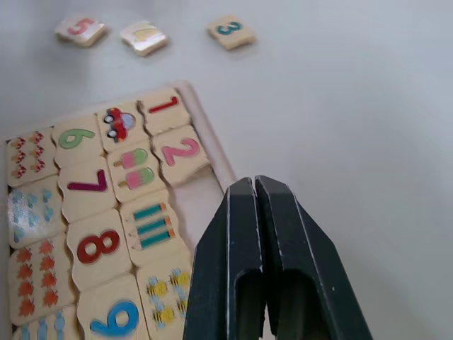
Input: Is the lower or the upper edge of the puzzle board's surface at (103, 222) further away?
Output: the upper edge
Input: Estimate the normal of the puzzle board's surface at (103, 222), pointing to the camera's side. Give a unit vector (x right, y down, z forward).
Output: [-0.01, -0.49, -0.87]
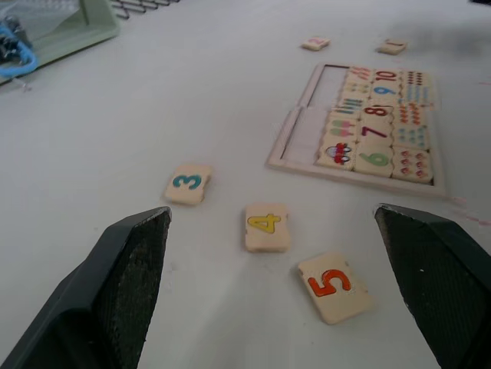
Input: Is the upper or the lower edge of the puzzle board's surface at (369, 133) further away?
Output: the upper edge
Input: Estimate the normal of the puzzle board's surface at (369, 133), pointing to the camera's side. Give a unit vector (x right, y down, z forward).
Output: [-0.07, -0.72, -0.69]
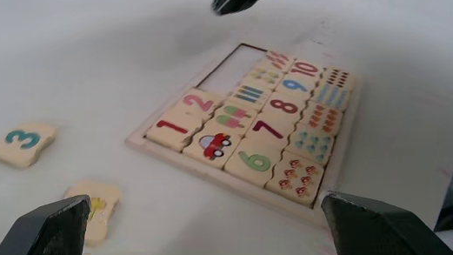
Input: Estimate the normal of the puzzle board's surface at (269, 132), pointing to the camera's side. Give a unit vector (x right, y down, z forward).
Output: [0.18, -0.78, -0.59]
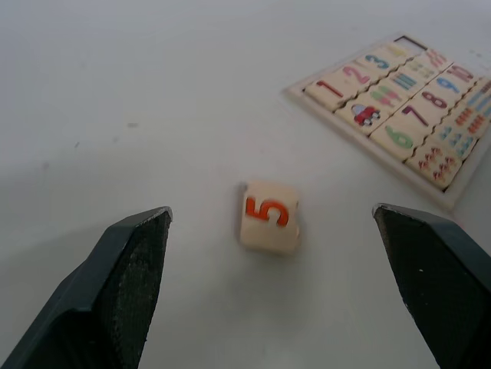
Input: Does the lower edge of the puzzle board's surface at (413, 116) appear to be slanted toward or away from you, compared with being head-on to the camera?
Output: toward
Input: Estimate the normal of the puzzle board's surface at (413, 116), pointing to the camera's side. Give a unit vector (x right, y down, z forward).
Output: [0.21, -0.58, -0.79]
